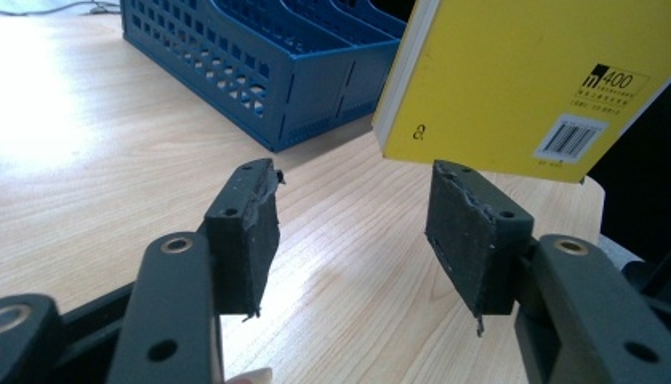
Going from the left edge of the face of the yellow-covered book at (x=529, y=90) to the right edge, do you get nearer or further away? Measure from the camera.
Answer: Further away
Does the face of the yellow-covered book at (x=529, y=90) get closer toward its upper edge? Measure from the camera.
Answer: Yep
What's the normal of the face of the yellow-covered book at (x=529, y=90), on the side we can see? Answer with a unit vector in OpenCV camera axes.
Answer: (0.09, 0.61, -0.79)
